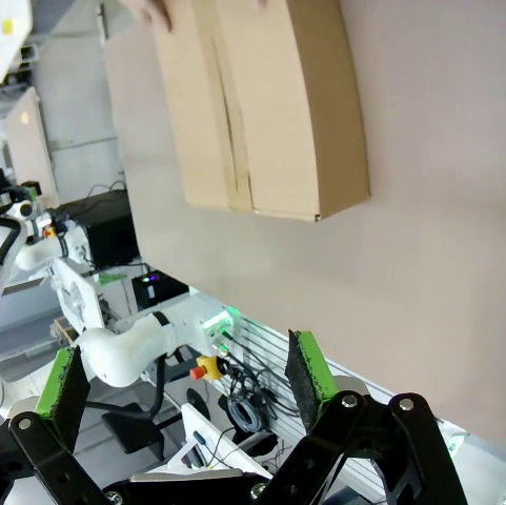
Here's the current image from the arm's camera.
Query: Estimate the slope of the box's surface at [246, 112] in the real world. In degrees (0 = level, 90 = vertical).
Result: 2°
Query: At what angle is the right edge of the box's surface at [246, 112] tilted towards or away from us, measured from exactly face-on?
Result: 46° towards
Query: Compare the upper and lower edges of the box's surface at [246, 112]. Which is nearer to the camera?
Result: upper
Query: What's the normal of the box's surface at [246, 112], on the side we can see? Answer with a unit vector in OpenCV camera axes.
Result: [-0.71, 0.33, -0.62]
